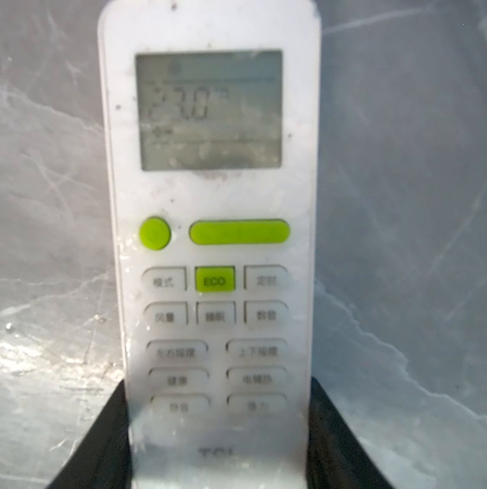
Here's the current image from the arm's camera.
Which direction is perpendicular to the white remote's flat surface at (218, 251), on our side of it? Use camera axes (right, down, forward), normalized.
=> x=0.09, y=0.16, z=-0.98
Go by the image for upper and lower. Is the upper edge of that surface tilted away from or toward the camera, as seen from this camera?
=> toward
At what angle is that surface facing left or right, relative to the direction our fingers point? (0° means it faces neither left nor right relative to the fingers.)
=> 0°
